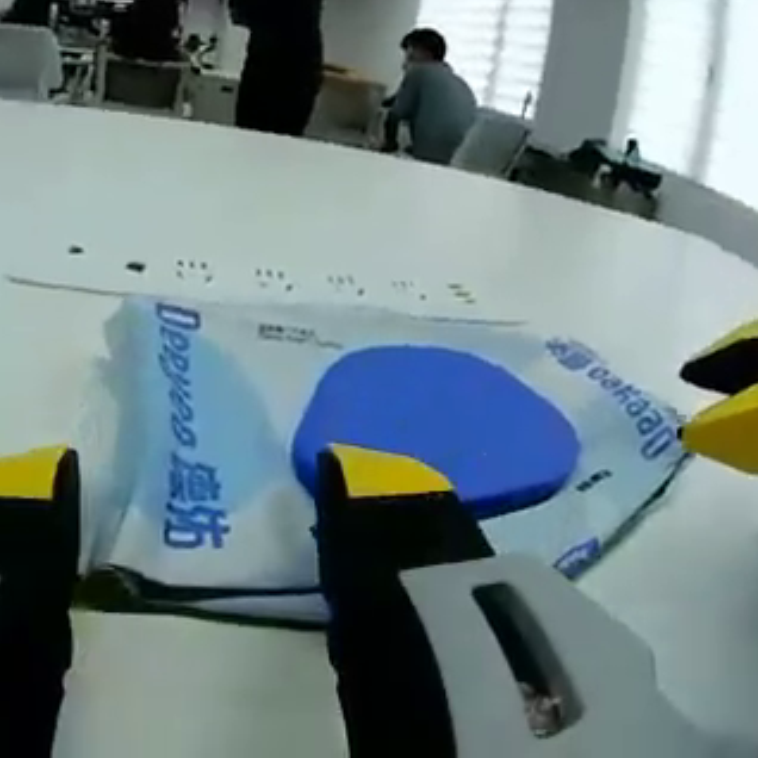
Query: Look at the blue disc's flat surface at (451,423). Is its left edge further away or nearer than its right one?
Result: Nearer
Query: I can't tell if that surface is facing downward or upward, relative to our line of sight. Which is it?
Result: Up
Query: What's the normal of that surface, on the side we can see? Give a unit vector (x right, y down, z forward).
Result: [0.31, -0.76, -0.57]
